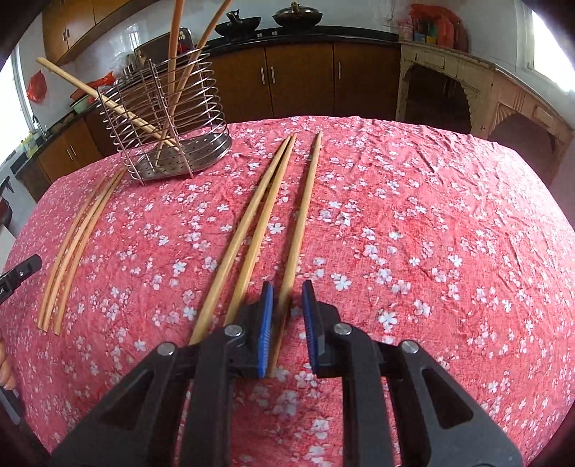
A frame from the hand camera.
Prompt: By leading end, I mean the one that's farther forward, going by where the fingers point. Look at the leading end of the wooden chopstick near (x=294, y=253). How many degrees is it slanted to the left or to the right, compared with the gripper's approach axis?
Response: To the right by 15°

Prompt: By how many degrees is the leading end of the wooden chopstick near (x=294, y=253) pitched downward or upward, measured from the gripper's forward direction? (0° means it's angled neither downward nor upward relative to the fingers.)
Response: Upward by 38°

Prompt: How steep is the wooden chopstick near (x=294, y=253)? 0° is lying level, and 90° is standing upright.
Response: 1°

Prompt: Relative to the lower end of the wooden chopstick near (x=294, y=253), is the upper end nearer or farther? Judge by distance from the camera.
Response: Farther

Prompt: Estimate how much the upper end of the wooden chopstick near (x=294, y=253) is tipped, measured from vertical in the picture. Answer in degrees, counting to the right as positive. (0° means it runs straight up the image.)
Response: 12

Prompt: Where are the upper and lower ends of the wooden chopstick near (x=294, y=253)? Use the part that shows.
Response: (x=320, y=130) and (x=266, y=375)

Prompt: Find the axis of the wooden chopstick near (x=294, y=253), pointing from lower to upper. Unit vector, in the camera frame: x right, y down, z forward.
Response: (0.20, -0.77, 0.60)

